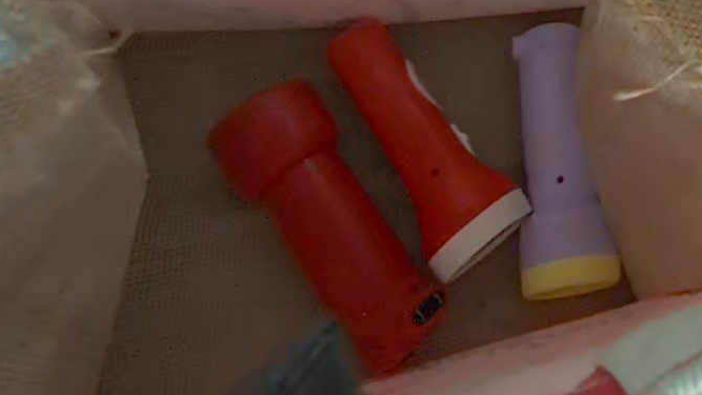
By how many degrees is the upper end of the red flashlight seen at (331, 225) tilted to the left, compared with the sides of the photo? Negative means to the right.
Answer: 33
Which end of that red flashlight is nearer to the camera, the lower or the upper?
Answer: Lower.
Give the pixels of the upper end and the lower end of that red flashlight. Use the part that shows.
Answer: (249, 99) and (414, 352)
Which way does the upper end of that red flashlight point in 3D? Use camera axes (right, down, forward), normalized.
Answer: (-0.57, -0.81, 0.15)
